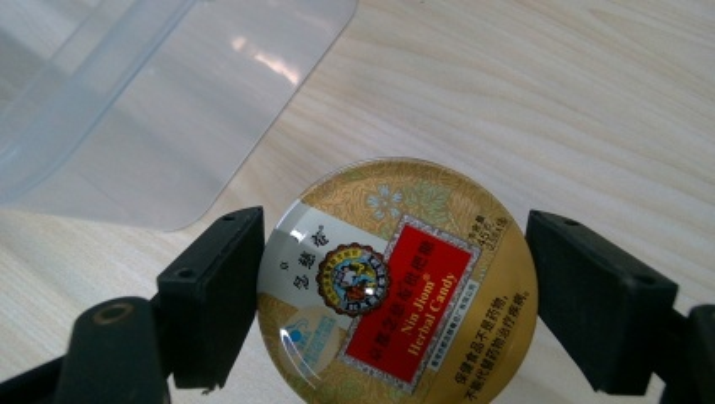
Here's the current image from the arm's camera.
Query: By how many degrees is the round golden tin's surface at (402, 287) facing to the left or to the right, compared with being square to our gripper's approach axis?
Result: 3° left
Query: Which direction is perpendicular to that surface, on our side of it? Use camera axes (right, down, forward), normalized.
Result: (-0.04, -0.03, -1.00)
